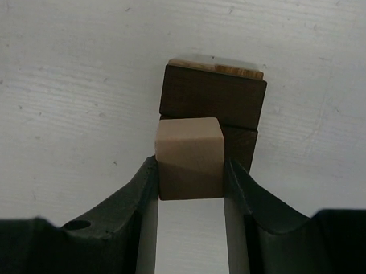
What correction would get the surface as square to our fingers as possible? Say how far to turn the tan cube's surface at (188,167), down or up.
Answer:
turn it down by 36 degrees
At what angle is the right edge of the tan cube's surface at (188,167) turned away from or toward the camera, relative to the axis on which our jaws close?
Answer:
away from the camera by 4 degrees
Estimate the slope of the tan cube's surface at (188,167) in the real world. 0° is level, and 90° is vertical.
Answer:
4 degrees
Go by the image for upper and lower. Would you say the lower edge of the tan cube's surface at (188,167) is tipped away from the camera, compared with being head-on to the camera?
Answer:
yep
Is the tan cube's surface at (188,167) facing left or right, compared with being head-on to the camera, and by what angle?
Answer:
right by 2 degrees
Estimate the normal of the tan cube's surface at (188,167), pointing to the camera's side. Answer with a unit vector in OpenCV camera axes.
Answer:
[0.02, 0.30, -0.95]
